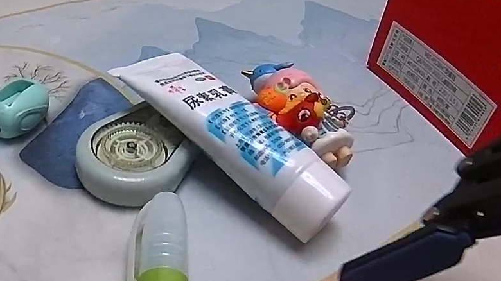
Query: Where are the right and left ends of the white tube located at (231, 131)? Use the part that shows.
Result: (329, 220) and (129, 48)
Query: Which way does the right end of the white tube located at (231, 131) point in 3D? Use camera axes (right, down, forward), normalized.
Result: x=0.71, y=0.62, z=-0.33
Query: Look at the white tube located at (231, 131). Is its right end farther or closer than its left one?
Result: closer
